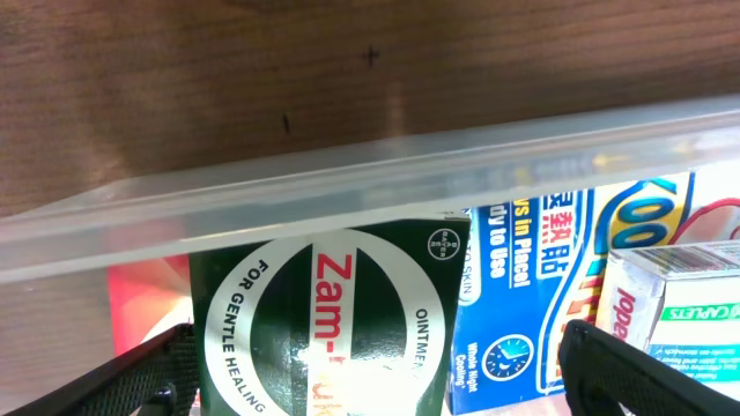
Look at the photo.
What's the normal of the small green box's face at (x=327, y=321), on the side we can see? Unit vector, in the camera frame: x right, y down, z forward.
(0.09, 0.24, -0.97)
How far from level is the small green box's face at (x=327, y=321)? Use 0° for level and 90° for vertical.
3 deg
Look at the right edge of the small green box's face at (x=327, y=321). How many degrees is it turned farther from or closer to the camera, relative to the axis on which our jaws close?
farther from the camera by 6 deg
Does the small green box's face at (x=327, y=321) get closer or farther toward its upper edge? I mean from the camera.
closer
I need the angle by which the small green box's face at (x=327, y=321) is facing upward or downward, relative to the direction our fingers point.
upward by 12 deg
